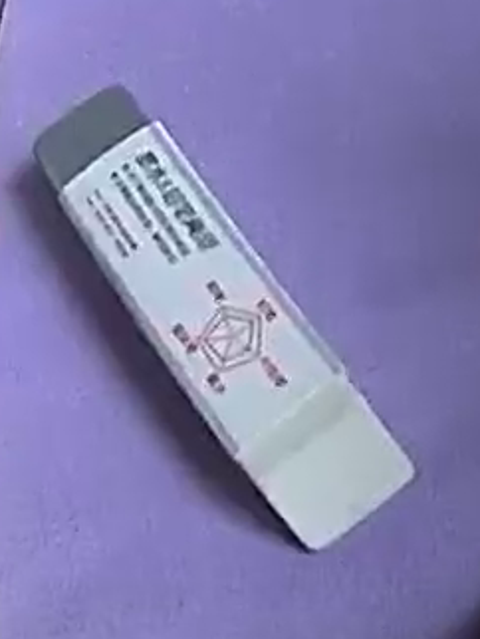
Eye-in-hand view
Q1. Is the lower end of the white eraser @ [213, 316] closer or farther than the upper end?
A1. Closer.

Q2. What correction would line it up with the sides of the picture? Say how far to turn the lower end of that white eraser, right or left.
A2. Turn it left by 36°.

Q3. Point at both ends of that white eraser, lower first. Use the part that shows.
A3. [365, 517] and [72, 108]

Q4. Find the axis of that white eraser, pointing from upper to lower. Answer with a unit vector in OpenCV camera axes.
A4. [0.53, 0.71, -0.46]

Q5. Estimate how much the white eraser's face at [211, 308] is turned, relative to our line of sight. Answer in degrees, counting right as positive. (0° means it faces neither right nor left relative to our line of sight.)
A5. -17

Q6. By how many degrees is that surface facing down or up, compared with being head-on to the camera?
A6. Up by 25°.

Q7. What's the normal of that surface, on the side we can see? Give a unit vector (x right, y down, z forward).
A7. [-0.25, -0.40, -0.88]

